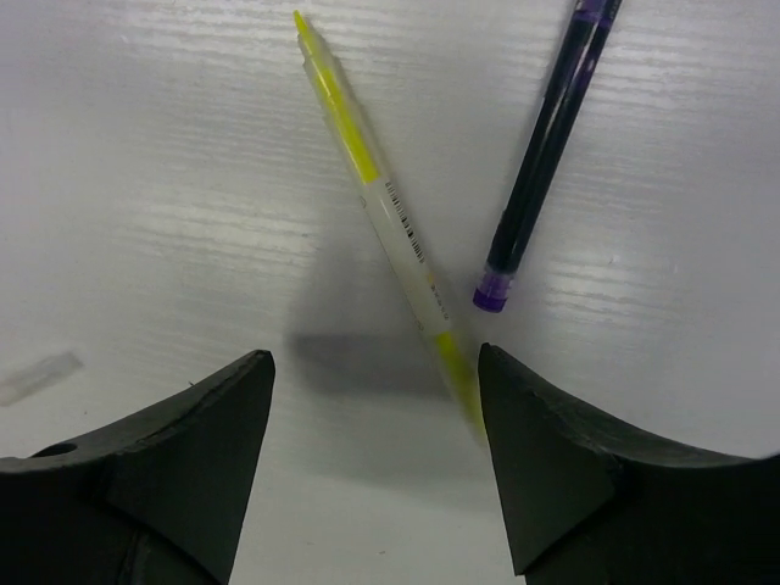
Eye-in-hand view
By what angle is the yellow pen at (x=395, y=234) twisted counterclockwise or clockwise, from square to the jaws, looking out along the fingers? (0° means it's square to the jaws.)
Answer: 26° counterclockwise
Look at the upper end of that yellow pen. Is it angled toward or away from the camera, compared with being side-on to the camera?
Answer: Toward
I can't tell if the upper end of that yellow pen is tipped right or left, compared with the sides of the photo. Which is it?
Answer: Left
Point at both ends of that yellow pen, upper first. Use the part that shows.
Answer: (x=296, y=11) and (x=485, y=437)
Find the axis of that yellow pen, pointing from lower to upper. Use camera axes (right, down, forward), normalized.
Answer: x=-0.40, y=-0.86, z=-0.31
